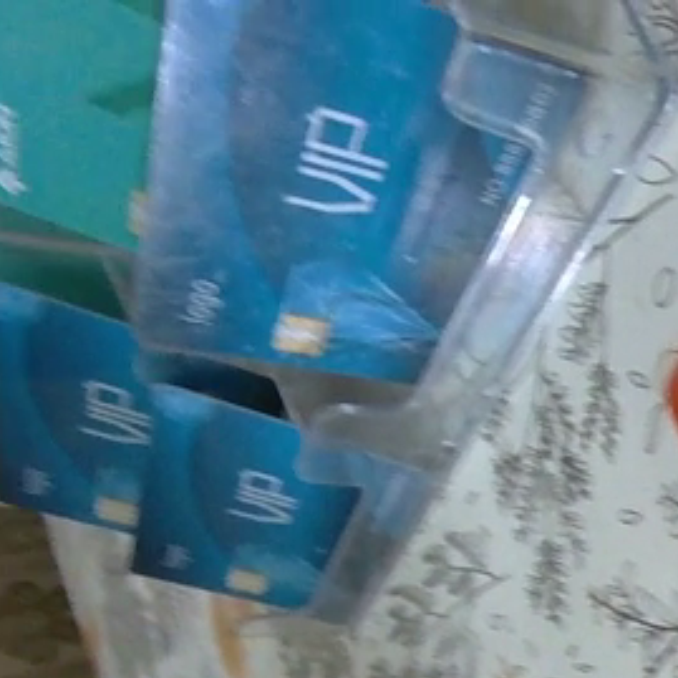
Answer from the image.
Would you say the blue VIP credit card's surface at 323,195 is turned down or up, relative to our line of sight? down
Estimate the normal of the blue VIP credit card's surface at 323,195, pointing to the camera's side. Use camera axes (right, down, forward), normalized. x=0.00, y=0.79, z=-0.61
